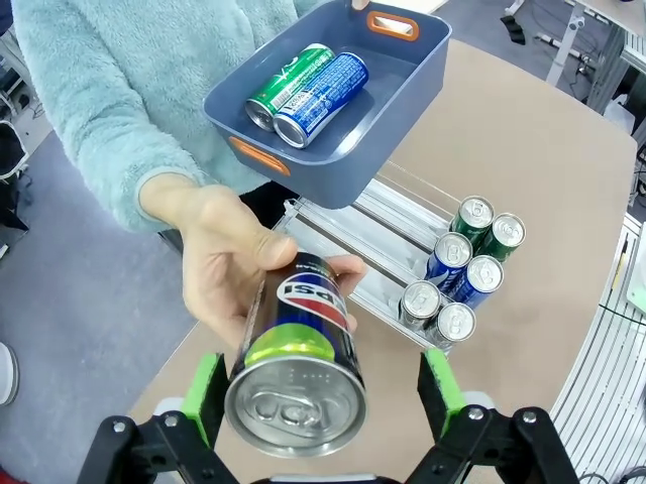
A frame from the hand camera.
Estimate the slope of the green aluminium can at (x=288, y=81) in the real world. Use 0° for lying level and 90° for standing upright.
0 degrees.
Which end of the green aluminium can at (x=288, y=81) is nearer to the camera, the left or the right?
Left.
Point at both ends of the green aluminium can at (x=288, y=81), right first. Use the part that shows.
(x=327, y=47) and (x=249, y=117)
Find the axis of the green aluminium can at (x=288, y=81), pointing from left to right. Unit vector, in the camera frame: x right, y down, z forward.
x=0.61, y=-0.76, z=0.24
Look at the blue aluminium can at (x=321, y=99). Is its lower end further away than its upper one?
No.
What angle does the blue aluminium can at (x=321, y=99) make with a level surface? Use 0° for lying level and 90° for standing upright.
0 degrees.
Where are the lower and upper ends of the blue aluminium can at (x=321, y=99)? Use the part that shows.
(x=282, y=139) and (x=362, y=60)
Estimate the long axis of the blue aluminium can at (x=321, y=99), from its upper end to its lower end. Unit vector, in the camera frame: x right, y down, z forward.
x=-0.59, y=0.77, z=-0.25
